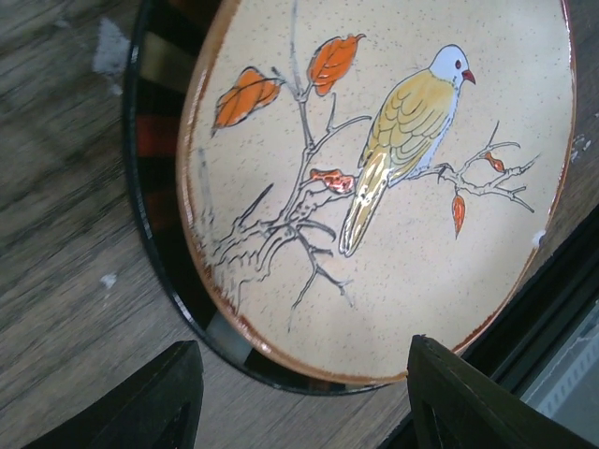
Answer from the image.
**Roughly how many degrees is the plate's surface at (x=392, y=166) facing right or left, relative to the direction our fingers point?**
Right by 29°.

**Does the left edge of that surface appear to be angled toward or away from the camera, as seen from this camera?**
Toward.

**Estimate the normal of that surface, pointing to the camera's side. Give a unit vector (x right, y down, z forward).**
(0.46, 0.21, -0.86)

